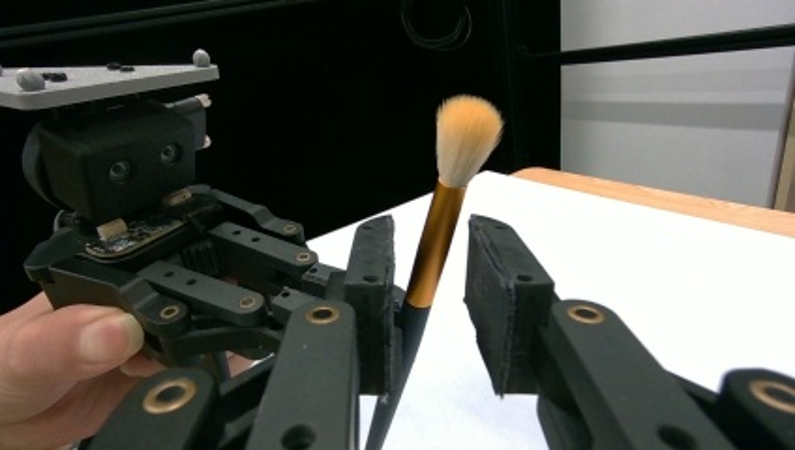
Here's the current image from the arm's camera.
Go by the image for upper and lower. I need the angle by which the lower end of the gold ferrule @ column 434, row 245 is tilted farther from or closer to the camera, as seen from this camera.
35° farther
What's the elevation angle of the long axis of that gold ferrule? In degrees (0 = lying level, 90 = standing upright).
66°
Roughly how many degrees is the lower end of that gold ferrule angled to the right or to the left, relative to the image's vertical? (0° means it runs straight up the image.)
17° left
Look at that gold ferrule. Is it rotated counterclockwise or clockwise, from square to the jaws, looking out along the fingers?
CW
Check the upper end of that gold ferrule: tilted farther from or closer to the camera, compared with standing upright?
Closer
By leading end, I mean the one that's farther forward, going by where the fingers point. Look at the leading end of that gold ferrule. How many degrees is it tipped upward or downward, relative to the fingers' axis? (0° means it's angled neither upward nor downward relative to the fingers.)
75° down
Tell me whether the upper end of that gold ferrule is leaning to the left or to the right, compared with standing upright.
Right
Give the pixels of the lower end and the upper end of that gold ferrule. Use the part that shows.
column 415, row 306 and column 453, row 185
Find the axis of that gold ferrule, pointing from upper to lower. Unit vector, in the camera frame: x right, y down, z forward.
(-0.20, 0.82, 0.54)
